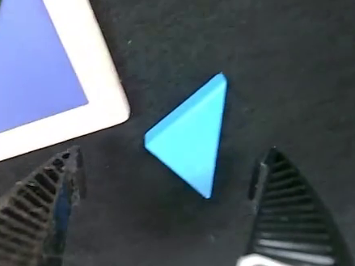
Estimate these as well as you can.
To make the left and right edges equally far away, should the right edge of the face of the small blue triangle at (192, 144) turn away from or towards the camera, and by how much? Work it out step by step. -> Normal (right, down, forward): (0.08, 0.50, -0.87)
Result: turn it towards the camera by 7 deg
